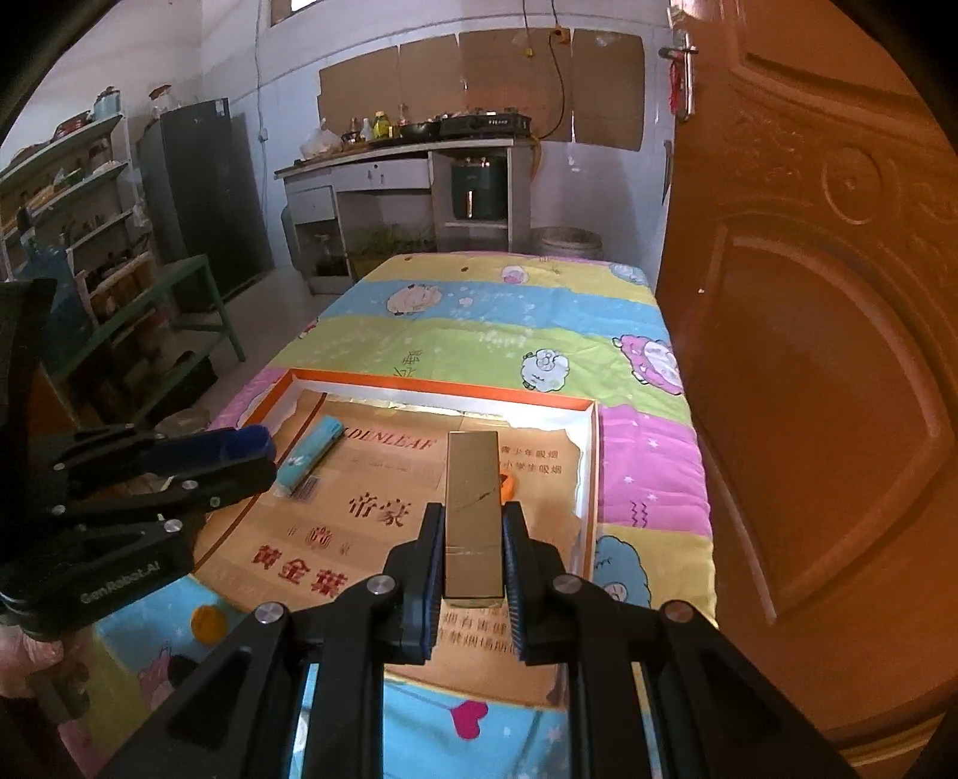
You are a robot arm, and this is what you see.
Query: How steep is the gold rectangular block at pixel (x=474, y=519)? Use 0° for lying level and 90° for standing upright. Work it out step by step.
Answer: Ends: upper (x=474, y=431); lower (x=475, y=607)
Axis, lower to upper (right, down, forward): (-0.01, -0.71, 0.70)
Up: (-0.03, -0.77, -0.64)
Result: 5°
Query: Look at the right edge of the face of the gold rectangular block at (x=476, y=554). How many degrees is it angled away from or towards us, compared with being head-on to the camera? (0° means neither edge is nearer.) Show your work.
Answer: Normal (right, down, forward): (-0.01, -0.67, -0.74)
Result: 1° towards
